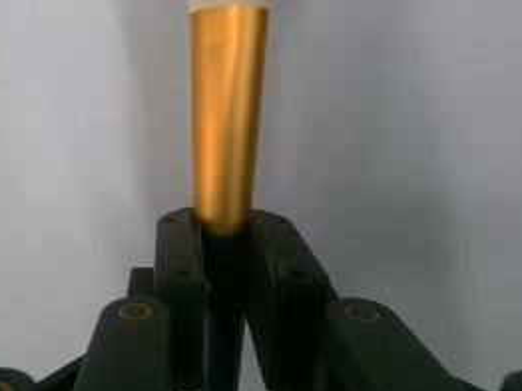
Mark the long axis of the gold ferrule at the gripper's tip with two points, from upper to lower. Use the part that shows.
x=229, y=6 and x=224, y=234
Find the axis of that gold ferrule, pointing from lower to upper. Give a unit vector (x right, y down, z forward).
(0.04, -0.97, -0.25)
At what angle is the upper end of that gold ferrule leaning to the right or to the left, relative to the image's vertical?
right by 1 degree
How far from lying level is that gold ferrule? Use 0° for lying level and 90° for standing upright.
5 degrees
